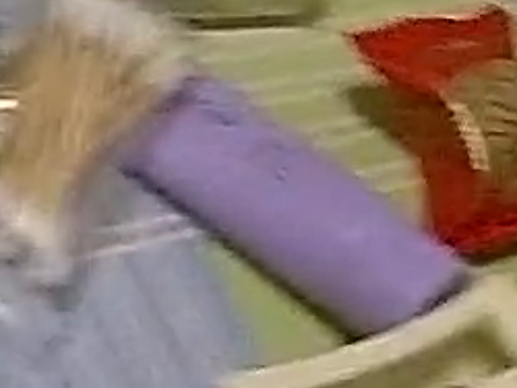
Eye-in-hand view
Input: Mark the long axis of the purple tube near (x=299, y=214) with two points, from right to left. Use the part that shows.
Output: (x=440, y=321) and (x=156, y=108)
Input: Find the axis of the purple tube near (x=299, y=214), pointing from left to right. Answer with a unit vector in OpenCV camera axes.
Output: (0.72, 0.54, -0.42)
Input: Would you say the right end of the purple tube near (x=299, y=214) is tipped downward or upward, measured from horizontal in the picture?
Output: Down.
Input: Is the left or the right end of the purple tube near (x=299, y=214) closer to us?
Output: Right.
